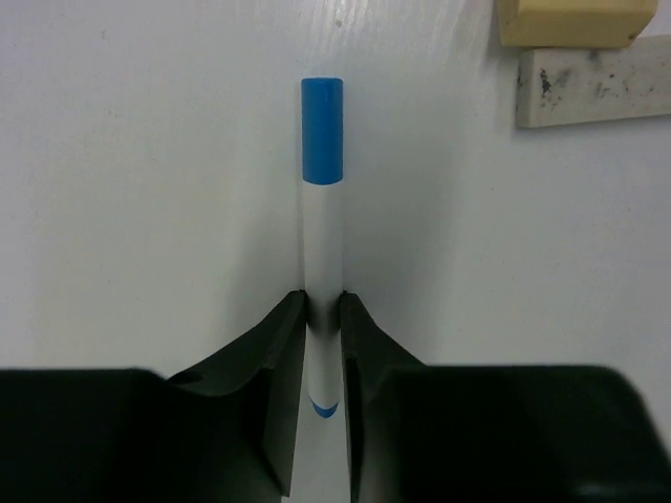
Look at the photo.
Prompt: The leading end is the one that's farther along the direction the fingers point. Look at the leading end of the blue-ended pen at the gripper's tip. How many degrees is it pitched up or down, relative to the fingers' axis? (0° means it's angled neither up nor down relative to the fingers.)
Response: 64° up

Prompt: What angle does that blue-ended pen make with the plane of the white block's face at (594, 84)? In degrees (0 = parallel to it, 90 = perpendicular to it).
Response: 1°

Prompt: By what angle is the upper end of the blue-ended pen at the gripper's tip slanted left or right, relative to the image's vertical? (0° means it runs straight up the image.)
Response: 1° left

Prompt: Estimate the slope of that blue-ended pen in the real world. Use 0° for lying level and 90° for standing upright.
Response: 2°

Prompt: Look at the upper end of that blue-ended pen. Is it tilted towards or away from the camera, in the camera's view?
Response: towards

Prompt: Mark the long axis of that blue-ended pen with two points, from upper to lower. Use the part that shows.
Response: (321, 78) and (325, 417)

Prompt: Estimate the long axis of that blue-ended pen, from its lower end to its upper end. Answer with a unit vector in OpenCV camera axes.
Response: (0.00, -0.91, -0.41)

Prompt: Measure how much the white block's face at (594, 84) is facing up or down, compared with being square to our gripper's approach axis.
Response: 25° up

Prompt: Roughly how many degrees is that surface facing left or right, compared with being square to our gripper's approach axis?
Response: 3° left

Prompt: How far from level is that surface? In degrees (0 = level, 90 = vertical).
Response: 3°

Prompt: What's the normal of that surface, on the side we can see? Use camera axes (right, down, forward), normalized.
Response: (-0.04, 0.43, -0.90)

